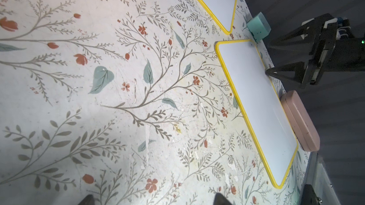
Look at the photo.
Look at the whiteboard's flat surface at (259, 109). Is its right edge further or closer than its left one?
further

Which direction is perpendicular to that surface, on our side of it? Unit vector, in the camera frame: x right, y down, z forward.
[0.68, -0.33, -0.66]

